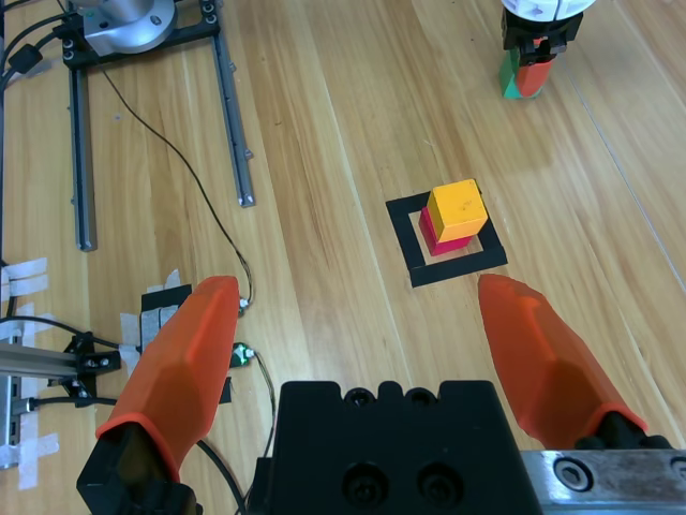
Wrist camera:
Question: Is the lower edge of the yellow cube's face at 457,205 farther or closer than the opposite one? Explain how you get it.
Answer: Normal (right, down, forward): (-0.09, -0.33, -0.94)
Result: Closer.

